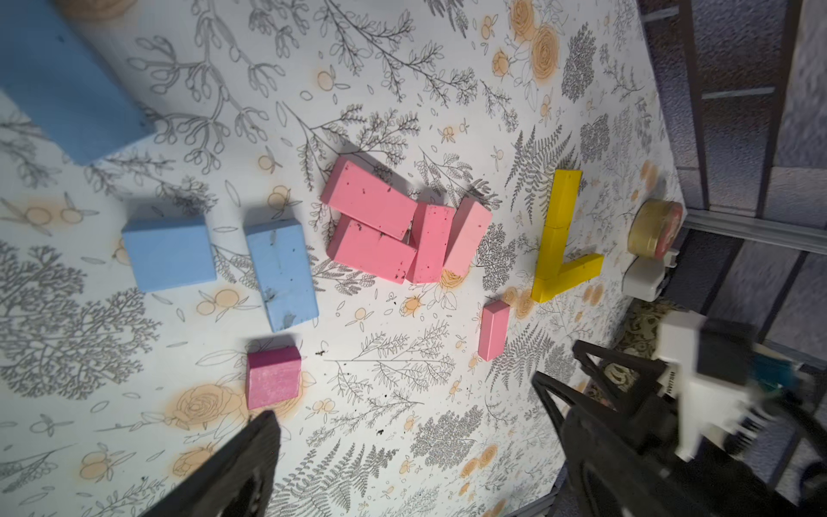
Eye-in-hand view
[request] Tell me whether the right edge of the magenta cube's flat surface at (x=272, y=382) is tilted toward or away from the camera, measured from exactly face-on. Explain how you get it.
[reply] Normal (right, down, forward): (0.54, 0.31, -0.78)
Result: Away
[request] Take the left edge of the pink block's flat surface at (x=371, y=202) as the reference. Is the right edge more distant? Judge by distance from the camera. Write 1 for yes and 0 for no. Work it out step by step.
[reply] Normal (right, down, forward): (0.55, 0.34, -0.76)
Result: 1
